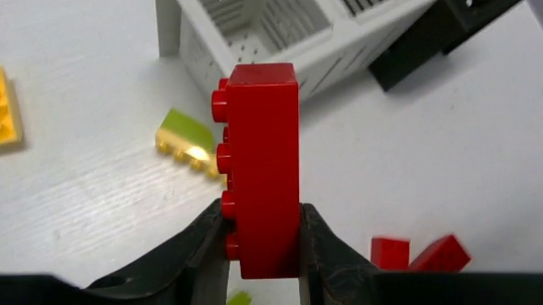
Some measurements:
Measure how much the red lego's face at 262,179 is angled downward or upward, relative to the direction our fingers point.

Up by 29 degrees

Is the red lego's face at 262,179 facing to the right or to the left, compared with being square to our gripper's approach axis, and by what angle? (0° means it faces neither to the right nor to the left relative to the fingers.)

Right by 1 degree

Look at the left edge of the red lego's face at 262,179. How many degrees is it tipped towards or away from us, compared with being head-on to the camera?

Away by 2 degrees

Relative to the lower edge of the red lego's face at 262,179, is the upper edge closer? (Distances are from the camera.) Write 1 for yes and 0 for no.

1

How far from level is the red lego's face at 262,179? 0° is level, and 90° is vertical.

36 degrees

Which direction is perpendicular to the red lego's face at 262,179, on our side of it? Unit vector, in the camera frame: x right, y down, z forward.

(-0.01, 0.33, -0.94)

